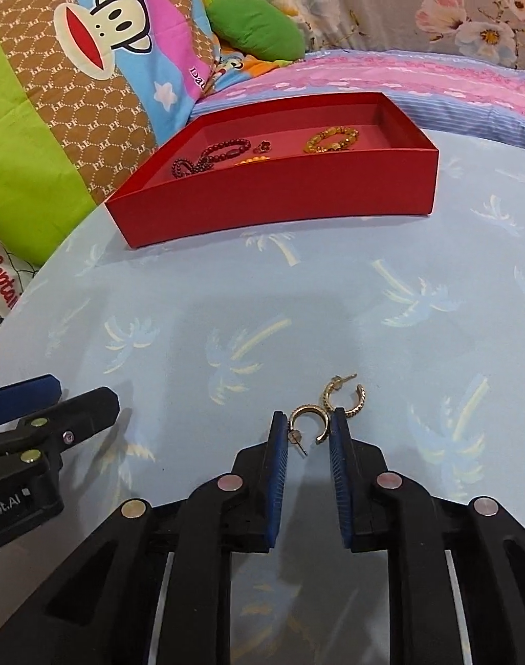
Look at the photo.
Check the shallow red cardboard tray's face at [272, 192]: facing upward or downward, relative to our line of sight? Down
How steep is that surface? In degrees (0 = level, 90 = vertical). 89°
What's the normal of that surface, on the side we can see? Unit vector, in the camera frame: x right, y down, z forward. (-0.11, 0.82, -0.56)
